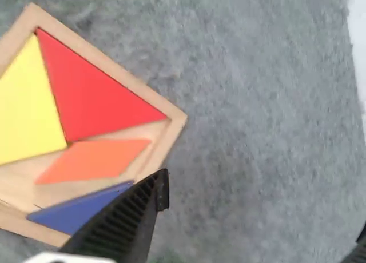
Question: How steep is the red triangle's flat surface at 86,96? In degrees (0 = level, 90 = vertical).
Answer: 3°.

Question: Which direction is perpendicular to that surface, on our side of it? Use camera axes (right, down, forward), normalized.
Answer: [0.38, 0.07, -0.92]

